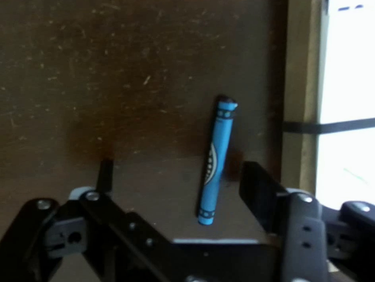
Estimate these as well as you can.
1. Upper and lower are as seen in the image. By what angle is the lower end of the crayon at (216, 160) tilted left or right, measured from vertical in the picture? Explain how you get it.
Ends: lower (204, 225); upper (227, 96)
Result: 10° left
